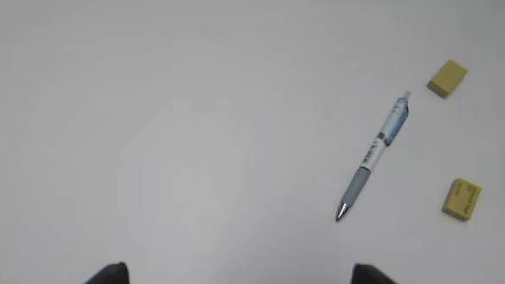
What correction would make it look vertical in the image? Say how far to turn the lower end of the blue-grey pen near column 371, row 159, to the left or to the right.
turn it 31° to the right
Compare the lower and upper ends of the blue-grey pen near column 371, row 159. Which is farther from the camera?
the upper end
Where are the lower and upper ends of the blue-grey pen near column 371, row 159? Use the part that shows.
column 335, row 220 and column 411, row 92
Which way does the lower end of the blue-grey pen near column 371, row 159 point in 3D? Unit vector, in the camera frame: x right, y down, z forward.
x=-0.53, y=0.78, z=-0.33
